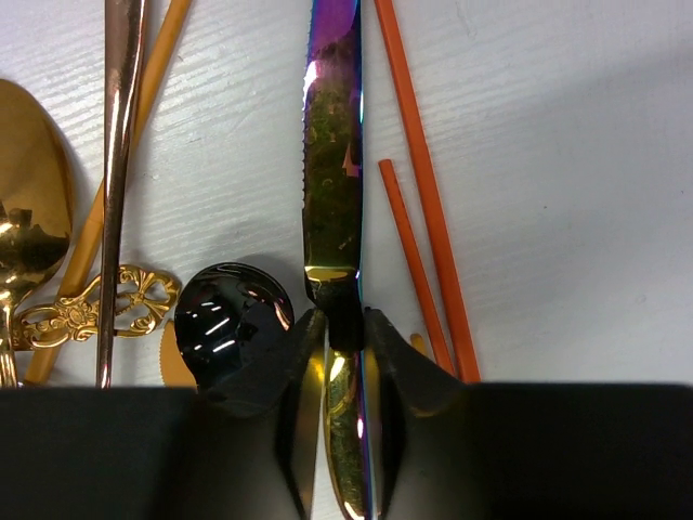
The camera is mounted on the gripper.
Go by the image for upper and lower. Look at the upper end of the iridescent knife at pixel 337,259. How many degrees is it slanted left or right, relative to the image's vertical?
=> Left by 3°.
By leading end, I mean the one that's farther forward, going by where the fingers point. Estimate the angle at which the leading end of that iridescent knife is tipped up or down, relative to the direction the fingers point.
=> Up by 51°.
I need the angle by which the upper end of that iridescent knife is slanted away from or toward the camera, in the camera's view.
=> Toward the camera by 14°.
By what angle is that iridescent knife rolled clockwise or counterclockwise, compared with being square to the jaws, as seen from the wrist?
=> Counterclockwise by 3°.
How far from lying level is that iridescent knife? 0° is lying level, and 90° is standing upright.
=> 6°.
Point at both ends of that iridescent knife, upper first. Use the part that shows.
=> 324,0 and 349,519
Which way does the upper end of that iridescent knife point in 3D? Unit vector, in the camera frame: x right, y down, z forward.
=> x=-0.04, y=-0.98, z=-0.18
